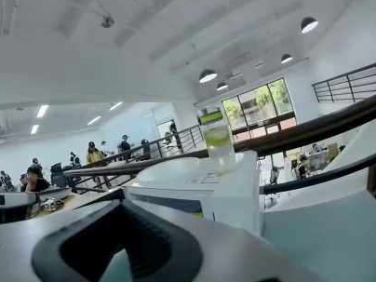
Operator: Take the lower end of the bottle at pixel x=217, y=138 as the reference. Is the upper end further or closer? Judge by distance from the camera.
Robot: Closer.
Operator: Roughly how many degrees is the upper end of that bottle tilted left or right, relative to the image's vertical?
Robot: Left by 19°.
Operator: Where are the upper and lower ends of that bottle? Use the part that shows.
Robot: x=206, y=108 and x=227, y=171
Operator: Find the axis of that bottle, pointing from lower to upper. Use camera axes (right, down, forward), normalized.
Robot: (-0.33, -0.93, -0.15)
